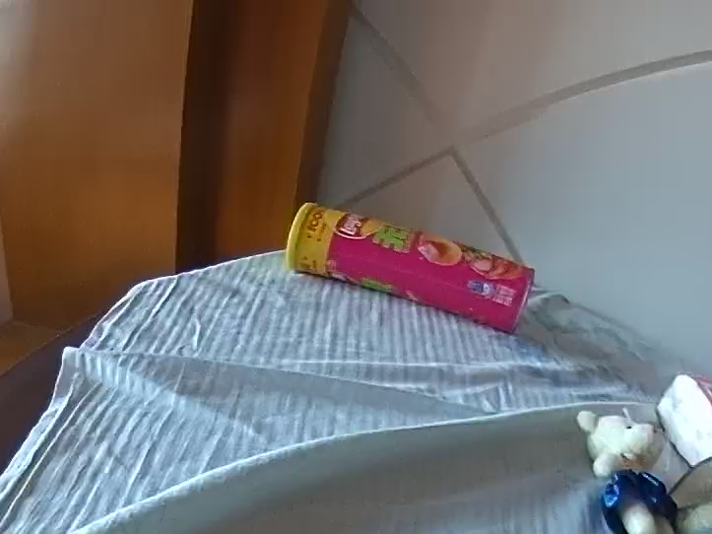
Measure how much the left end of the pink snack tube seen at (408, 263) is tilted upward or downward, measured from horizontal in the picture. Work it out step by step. Ends: left (288, 234); right (525, 301)
Result: upward by 16°
